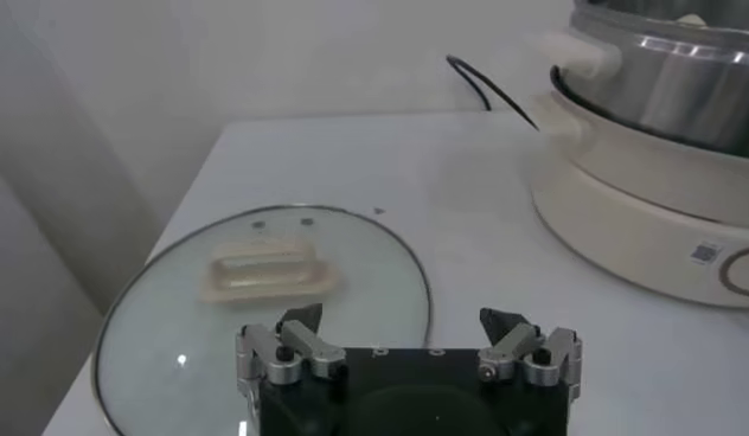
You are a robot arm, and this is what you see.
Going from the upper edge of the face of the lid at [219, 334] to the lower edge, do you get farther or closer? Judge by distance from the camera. Closer
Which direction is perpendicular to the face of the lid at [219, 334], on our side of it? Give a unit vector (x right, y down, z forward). (-0.01, -0.78, -0.63)
